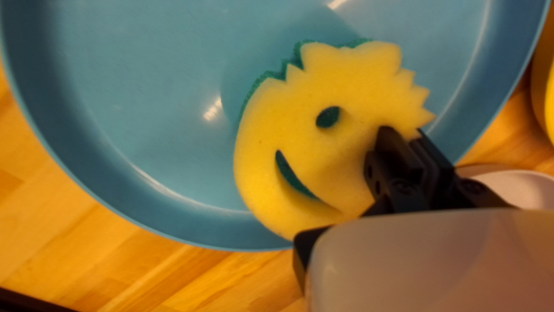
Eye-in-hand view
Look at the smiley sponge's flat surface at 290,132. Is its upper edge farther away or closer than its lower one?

Closer

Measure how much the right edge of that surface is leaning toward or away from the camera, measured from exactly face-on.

Away by 6°

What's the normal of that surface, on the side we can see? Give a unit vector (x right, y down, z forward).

(0.05, 0.40, -0.92)

